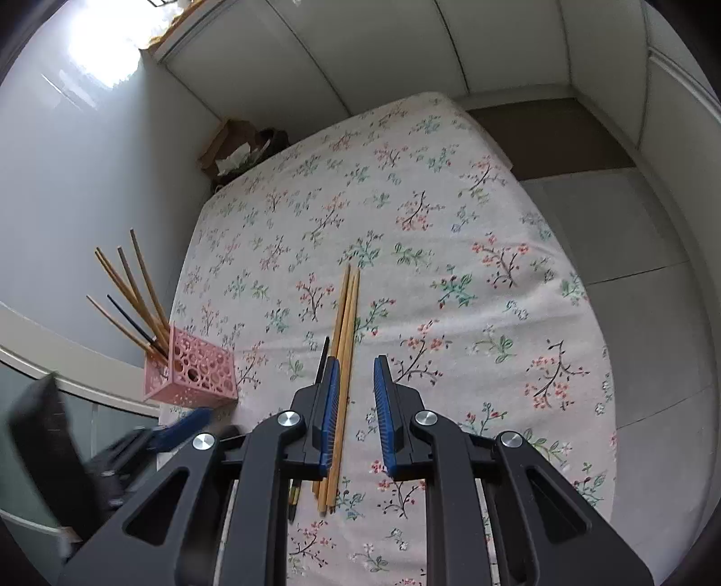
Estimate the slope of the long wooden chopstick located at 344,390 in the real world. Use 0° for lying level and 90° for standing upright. 0°.
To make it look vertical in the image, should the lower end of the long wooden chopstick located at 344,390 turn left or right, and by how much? Turn it right by 6°.
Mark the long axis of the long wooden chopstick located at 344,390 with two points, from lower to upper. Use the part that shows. 331,510 and 357,269
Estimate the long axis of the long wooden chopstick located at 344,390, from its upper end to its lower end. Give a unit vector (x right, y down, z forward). (-0.09, 0.91, -0.40)
